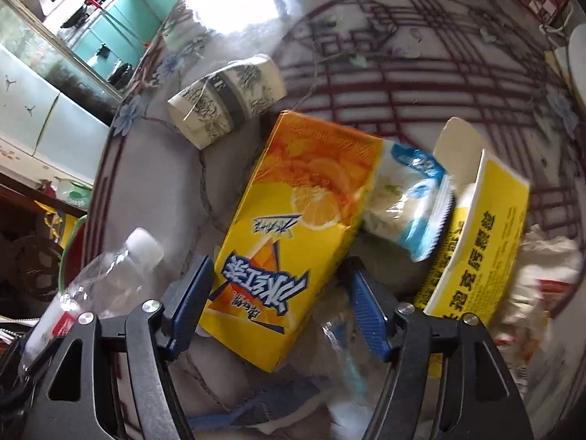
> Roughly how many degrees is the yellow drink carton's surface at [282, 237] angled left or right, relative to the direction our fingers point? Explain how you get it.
Normal (right, down, forward): (-0.28, -0.09, -0.96)
Fingers: (-0.07, -0.35, 0.94)
Result: 23° left
